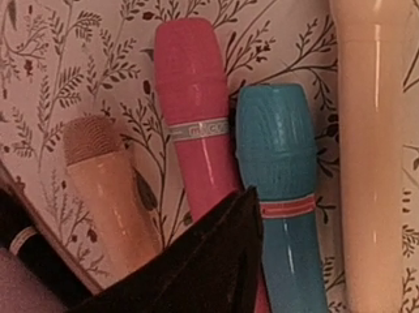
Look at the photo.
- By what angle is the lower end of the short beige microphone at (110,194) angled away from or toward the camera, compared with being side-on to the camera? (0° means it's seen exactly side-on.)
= Away by 7°.
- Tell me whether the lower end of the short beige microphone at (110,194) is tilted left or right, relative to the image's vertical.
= Right.
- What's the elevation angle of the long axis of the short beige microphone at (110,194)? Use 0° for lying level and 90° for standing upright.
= 10°.
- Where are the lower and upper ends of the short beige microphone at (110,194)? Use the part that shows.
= (146,269) and (82,117)
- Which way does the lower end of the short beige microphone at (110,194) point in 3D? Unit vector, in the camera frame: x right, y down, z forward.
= (0.36, 0.93, 0.12)
